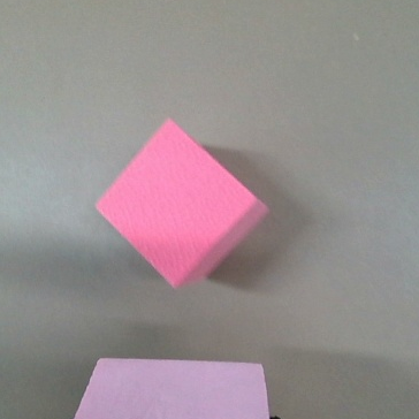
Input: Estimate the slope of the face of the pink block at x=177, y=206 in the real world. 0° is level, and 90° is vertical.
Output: 2°
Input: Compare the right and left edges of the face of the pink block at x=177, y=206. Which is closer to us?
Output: right
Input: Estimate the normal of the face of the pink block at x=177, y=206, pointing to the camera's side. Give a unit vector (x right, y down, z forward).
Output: x=-0.26, y=-0.12, z=-0.96
